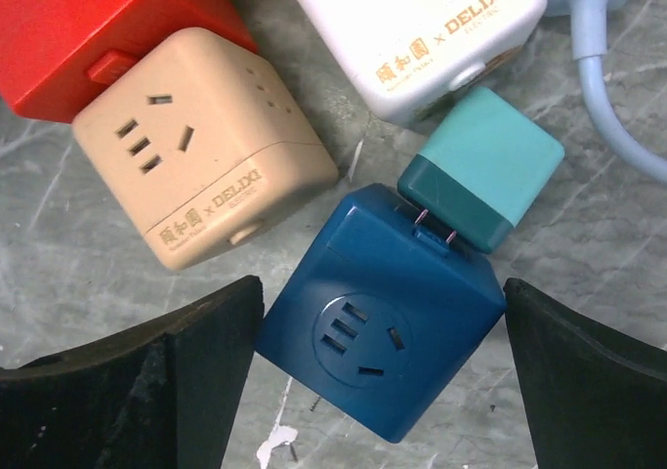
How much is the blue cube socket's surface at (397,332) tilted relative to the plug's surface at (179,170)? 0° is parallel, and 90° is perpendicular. 5 degrees
